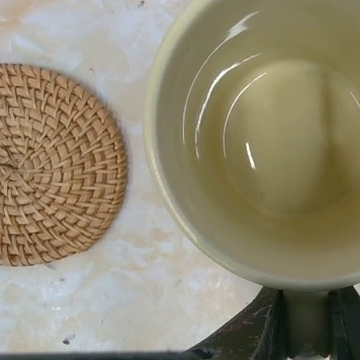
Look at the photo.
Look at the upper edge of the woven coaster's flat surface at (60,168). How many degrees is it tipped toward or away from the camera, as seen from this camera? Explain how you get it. Normal (right, down, forward): x=-0.22, y=-0.06, z=-0.97
Result: Away by 5 degrees
